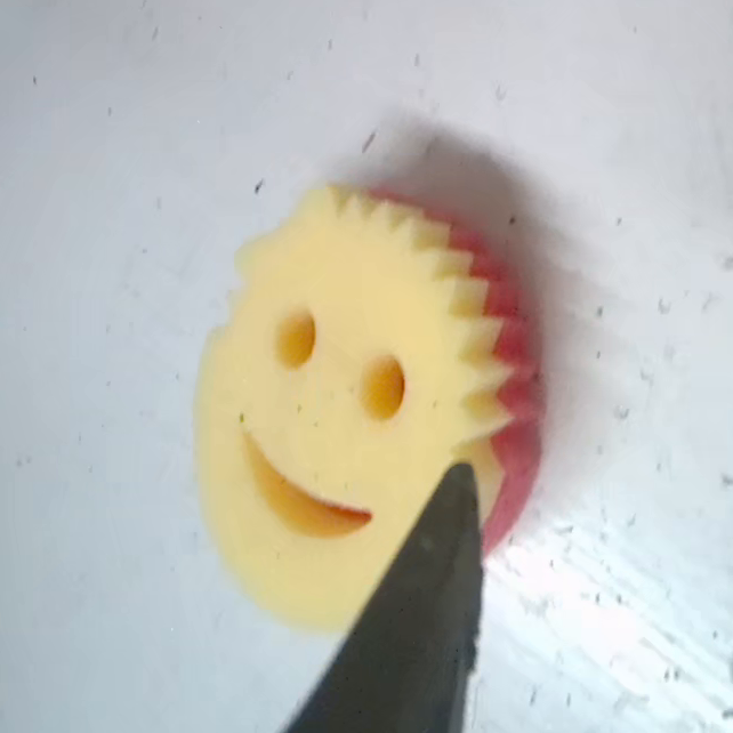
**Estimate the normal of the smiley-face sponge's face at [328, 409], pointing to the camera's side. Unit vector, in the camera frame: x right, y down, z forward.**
(-0.68, 0.04, -0.73)

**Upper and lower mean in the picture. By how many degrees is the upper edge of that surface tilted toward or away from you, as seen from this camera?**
6° toward me

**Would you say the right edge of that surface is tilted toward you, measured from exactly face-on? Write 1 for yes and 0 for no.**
1

